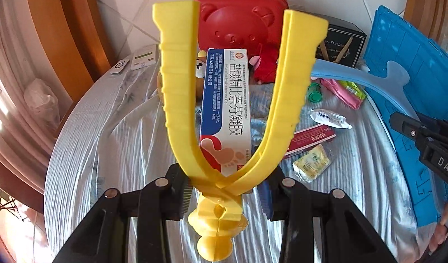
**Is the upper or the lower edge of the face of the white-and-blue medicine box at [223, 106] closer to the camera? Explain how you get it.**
Normal (right, down, forward): x=-0.05, y=-0.31, z=-0.95
Result: lower

